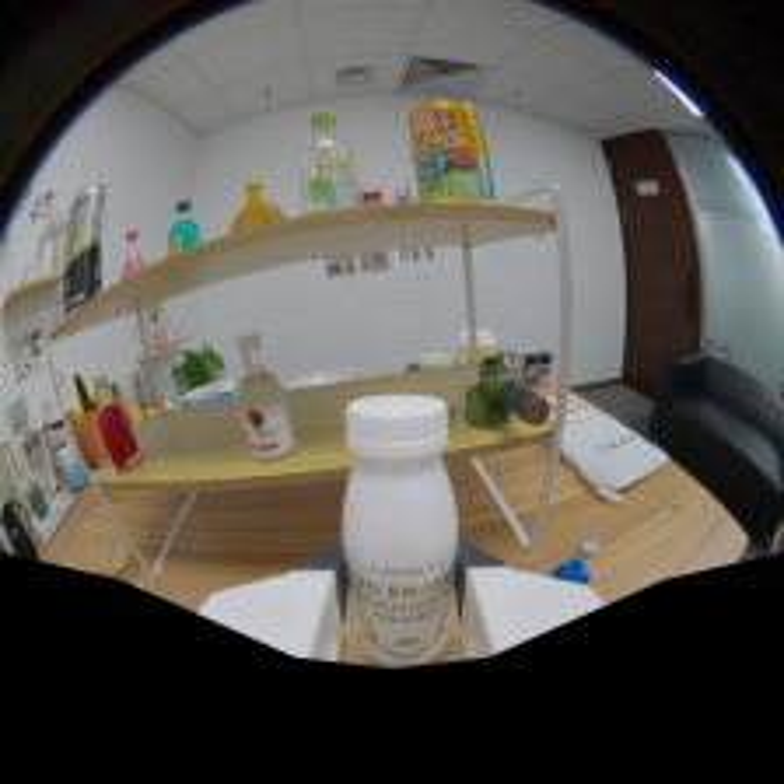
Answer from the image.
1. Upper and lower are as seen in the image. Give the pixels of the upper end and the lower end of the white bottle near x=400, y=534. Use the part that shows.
x=395, y=398 and x=403, y=664
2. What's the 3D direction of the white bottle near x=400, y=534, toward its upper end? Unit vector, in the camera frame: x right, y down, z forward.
(-0.03, -1.00, -0.08)
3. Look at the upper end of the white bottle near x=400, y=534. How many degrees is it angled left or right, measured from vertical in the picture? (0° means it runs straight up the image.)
2° left
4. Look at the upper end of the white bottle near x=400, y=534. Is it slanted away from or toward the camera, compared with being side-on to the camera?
Toward
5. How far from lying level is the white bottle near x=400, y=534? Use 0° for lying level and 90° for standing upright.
73°
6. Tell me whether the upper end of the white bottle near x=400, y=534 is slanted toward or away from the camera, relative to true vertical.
Away
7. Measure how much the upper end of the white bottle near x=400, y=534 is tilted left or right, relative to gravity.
6° right
